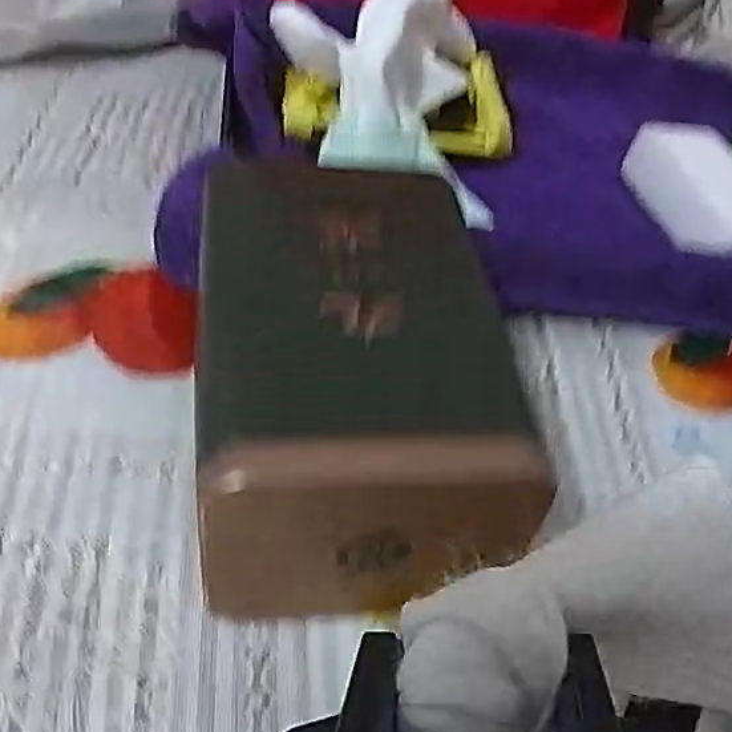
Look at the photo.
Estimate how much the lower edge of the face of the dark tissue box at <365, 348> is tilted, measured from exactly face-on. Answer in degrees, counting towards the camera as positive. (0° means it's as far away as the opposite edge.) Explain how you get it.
Normal (right, down, forward): (0.13, -0.68, -0.72)
Result: 45
